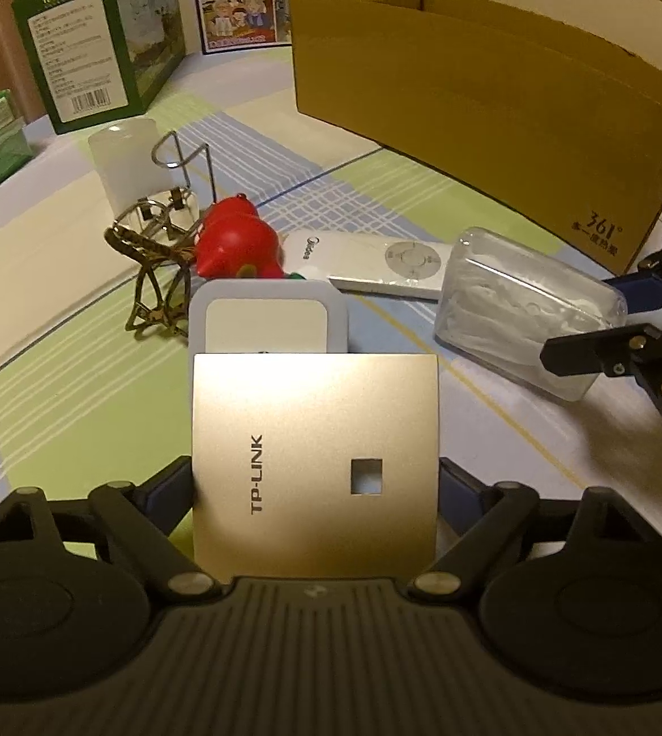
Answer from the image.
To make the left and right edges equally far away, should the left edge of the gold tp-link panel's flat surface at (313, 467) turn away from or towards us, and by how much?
Turn it 3° towards us.
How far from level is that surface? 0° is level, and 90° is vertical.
22°.
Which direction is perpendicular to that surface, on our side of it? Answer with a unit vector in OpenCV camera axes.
x=-0.02, y=-0.17, z=-0.99
